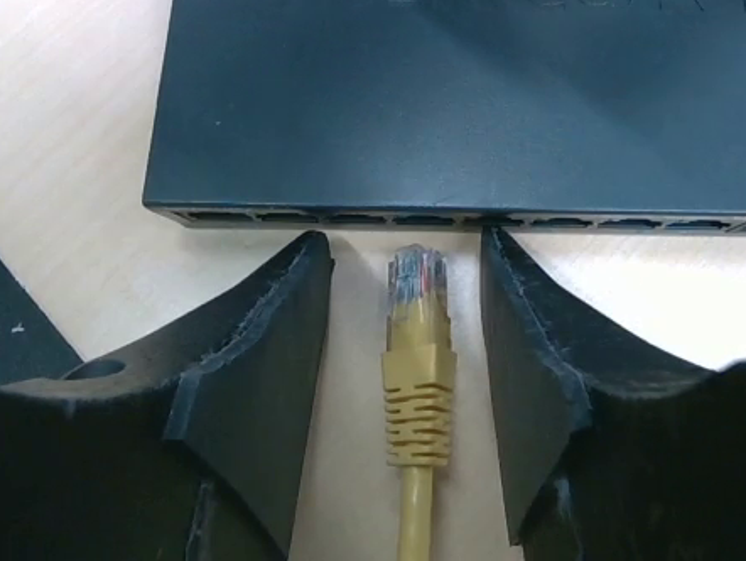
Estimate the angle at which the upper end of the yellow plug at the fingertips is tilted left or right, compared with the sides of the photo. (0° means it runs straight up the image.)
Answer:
right by 1°
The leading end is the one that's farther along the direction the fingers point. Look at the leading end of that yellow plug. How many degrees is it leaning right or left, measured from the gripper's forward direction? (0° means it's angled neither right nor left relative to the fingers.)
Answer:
right by 1°
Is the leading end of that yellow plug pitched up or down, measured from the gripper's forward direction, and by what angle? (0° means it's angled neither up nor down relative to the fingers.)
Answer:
up by 24°
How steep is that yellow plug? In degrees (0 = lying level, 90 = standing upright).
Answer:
1°
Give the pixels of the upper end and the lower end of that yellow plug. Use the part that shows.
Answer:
(421,245) and (416,560)
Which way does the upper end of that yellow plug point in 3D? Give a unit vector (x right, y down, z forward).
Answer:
x=0.03, y=-0.99, z=0.10
